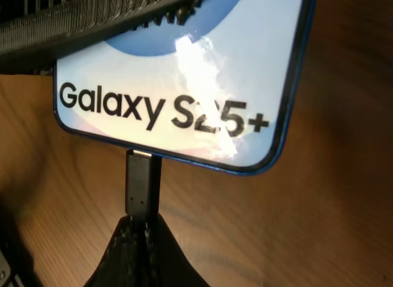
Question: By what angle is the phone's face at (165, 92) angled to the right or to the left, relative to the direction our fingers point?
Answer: 26 degrees left

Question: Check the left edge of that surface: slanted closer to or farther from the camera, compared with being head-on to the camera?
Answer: Farther

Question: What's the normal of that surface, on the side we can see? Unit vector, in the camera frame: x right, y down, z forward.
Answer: (-0.23, 0.19, -0.96)

